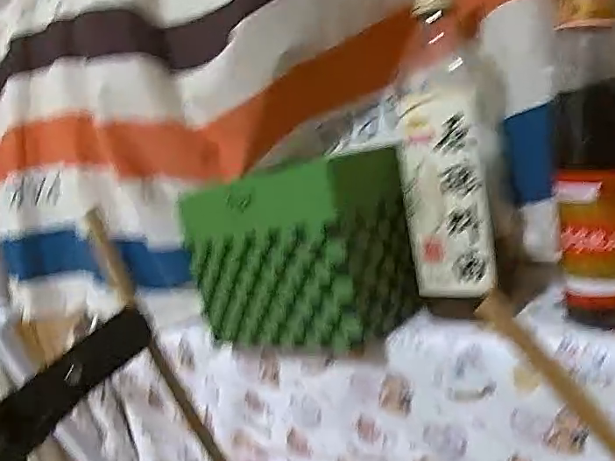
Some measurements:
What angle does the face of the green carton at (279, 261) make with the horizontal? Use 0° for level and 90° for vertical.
86 degrees.
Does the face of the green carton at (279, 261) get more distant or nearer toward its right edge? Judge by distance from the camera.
Nearer.
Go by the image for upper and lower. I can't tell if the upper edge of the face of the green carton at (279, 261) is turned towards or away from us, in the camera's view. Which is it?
Towards us.
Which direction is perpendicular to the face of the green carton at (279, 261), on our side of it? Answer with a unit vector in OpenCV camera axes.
[-0.64, 0.27, -0.72]
